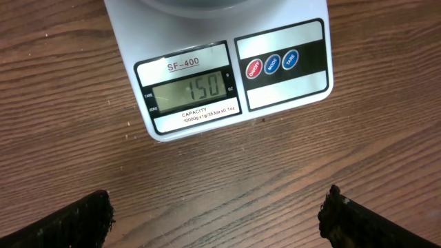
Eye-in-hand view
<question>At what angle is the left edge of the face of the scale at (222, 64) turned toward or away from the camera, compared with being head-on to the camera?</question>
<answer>Toward by 7 degrees.</answer>
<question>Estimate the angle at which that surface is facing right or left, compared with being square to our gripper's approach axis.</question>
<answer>Right by 8 degrees.</answer>
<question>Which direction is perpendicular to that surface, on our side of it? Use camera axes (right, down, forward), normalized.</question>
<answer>(0.12, 0.27, -0.95)</answer>
